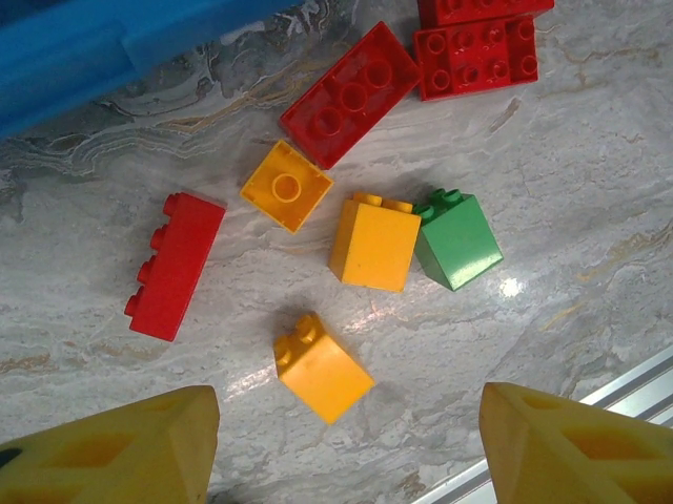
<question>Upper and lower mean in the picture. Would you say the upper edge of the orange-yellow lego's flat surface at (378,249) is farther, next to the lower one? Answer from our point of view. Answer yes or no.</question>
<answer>No.</answer>
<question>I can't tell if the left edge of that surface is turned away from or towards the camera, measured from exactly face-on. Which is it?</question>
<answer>Towards.</answer>
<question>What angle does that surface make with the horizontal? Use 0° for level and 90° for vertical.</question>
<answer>1°.</answer>
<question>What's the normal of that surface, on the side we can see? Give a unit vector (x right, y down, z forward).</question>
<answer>x=0.19, y=0.18, z=-0.97</answer>
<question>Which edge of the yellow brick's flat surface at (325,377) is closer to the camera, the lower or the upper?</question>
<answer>Upper.</answer>
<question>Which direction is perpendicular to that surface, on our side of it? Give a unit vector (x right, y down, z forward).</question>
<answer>x=0.23, y=0.17, z=-0.96</answer>
